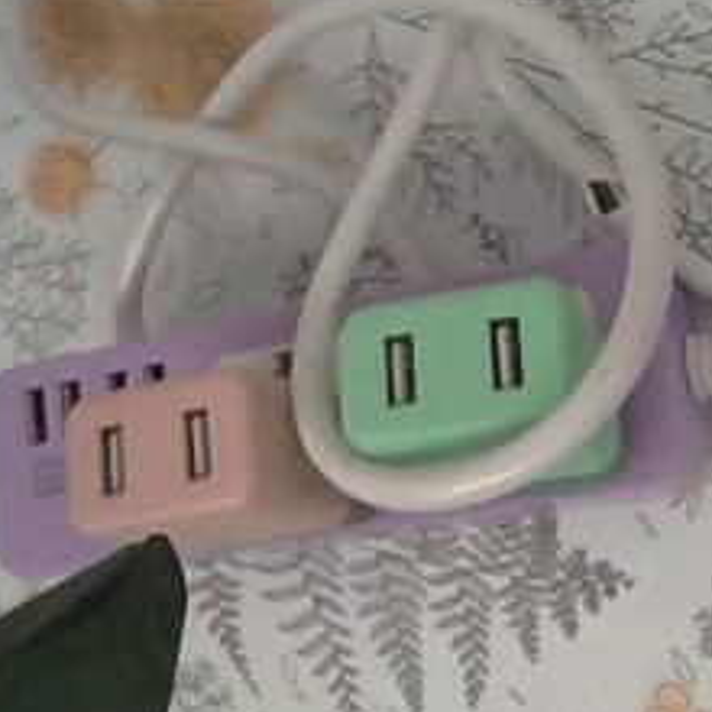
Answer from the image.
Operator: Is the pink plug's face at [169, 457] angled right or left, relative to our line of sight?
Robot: left
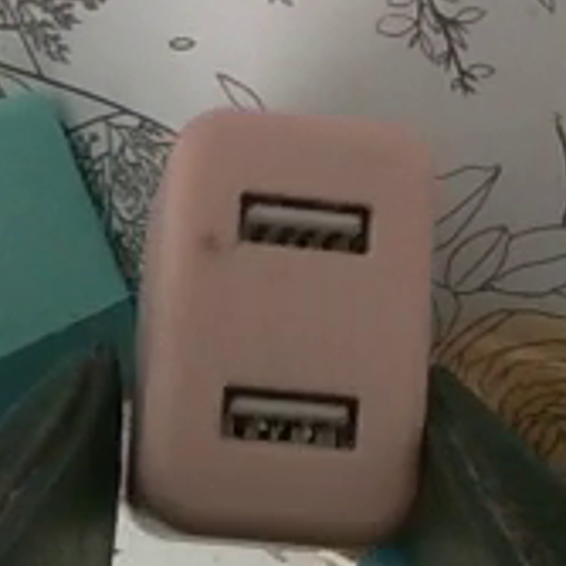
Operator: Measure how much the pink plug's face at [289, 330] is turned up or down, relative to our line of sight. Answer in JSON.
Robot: {"direction": "up", "degrees": 3}
